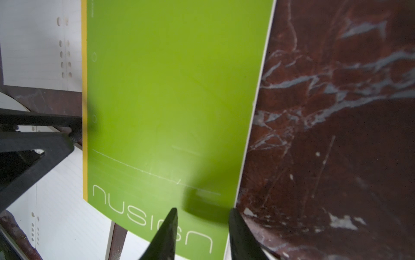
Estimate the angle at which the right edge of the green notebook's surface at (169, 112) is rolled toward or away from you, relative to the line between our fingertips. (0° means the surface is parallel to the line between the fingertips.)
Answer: 18 degrees toward me
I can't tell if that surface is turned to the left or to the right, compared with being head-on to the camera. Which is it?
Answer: To the left
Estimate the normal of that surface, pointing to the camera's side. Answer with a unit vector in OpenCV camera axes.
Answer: x=-0.29, y=0.12, z=-0.95
